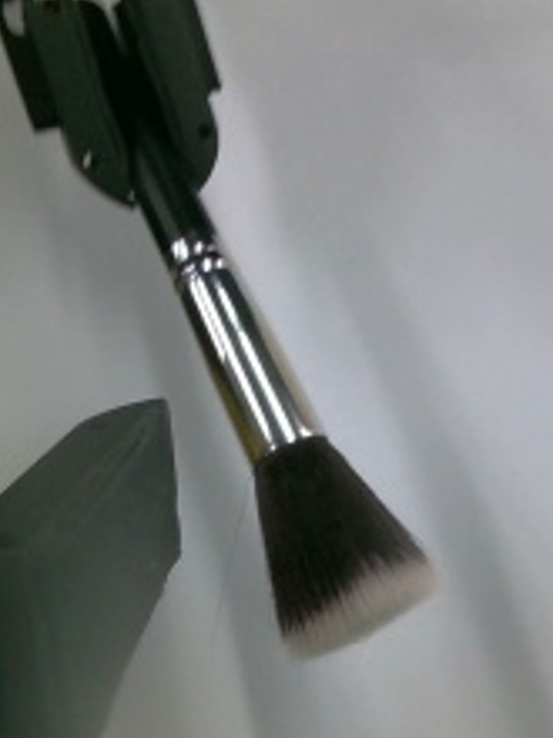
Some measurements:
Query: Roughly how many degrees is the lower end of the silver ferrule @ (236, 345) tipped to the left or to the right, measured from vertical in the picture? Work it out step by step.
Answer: Ends: lower (287, 447); upper (182, 238)
Result: To the right by 27 degrees.
